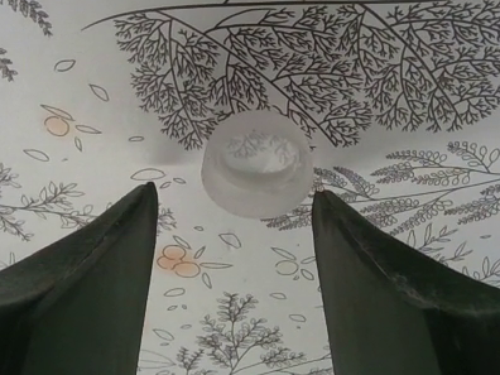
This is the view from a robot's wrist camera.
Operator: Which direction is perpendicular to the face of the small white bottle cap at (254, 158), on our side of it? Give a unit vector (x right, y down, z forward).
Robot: x=-0.03, y=0.55, z=-0.83
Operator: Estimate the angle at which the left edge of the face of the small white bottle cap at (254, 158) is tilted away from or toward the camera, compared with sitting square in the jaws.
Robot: Away from the camera by 3°.
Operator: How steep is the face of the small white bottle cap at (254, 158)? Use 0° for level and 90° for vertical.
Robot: 6°.
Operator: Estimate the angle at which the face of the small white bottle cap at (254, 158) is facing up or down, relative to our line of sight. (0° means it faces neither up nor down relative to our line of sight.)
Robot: Down by 30°.
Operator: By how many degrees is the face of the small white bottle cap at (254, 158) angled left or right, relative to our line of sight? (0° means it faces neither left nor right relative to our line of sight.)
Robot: Left by 2°.
